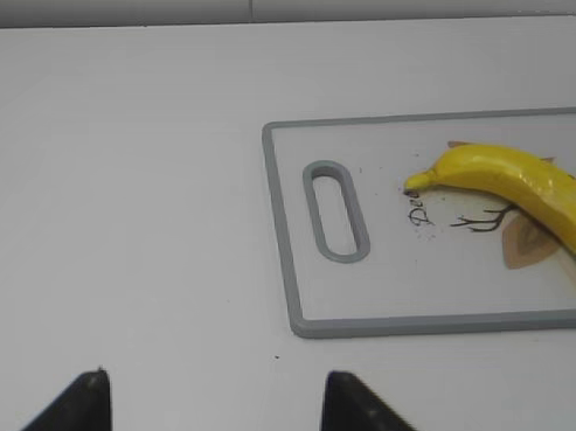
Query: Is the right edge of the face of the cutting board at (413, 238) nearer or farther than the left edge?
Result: farther
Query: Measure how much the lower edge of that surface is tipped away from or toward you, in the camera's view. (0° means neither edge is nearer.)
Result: toward me by 43 degrees
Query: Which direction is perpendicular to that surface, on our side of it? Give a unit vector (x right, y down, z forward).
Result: [0.08, -0.69, -0.72]
